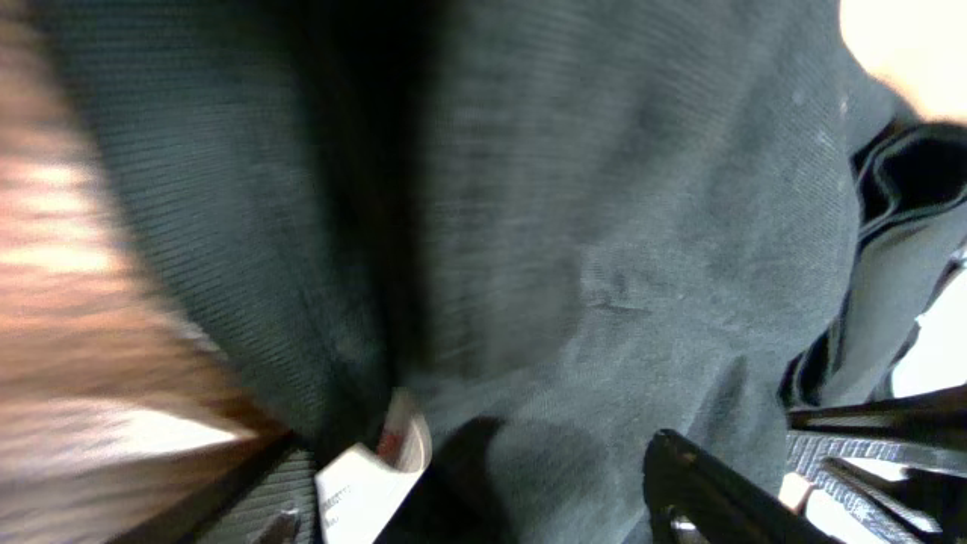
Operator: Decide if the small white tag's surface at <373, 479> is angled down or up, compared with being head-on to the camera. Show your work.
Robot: Normal (right, down, forward): [0.42, 0.25, -0.87]
Result: Down
